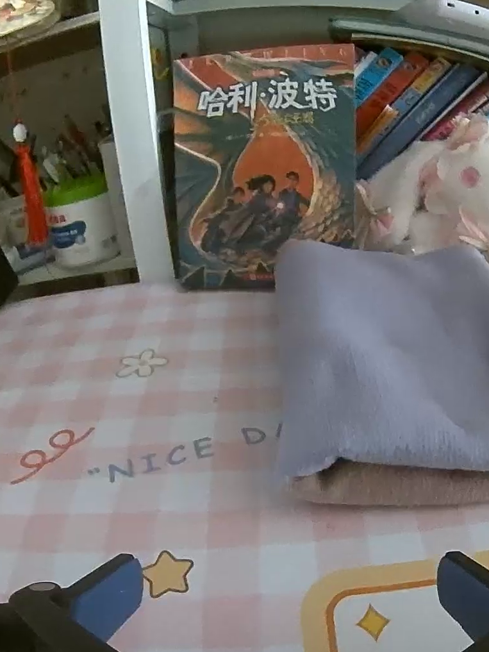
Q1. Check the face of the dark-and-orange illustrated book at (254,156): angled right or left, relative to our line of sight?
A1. left

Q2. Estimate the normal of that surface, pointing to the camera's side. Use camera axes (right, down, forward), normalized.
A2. x=-0.30, y=0.24, z=-0.92

